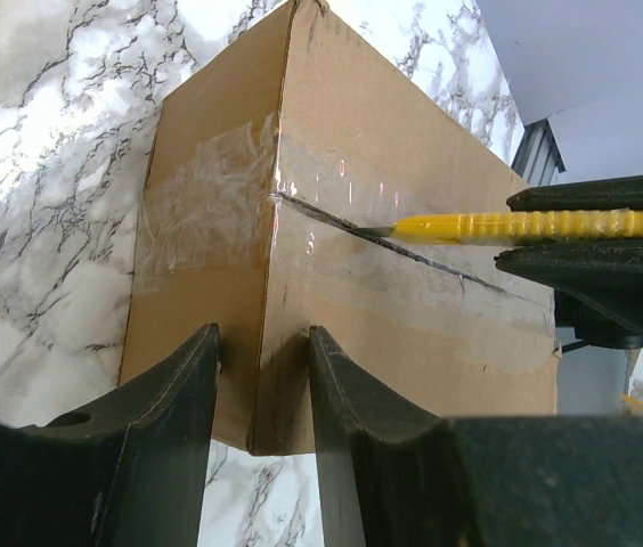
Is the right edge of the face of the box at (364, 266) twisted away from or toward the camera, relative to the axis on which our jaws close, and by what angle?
42 deg away from the camera

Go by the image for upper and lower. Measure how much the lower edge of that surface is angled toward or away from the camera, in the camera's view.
7 deg toward the camera

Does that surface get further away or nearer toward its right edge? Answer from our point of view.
further away

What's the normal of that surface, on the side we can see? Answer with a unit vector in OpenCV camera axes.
x=0.73, y=-0.07, z=-0.68

